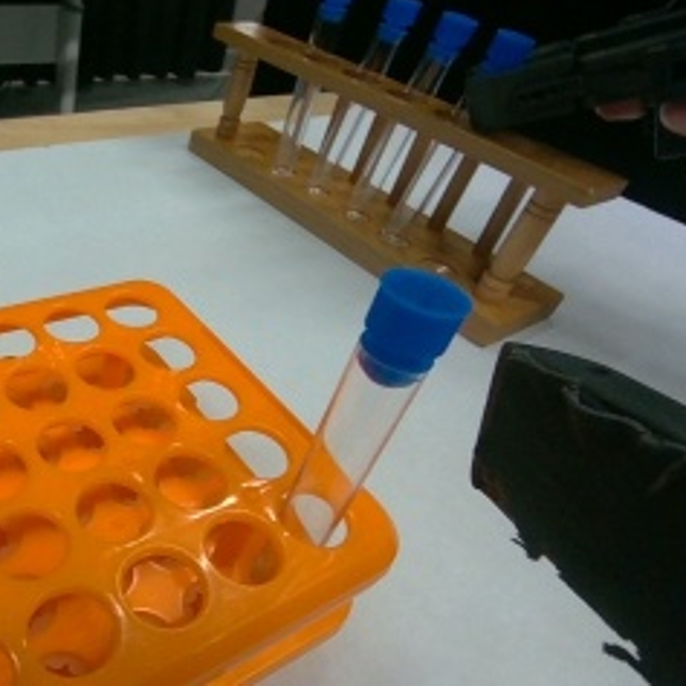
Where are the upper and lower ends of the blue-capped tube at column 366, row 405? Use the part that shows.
column 434, row 274 and column 299, row 533

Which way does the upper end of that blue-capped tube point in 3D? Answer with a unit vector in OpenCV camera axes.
x=0.32, y=-0.77, z=-0.55

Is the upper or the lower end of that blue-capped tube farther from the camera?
lower

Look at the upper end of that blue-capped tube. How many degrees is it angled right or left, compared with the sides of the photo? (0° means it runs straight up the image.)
right by 27°

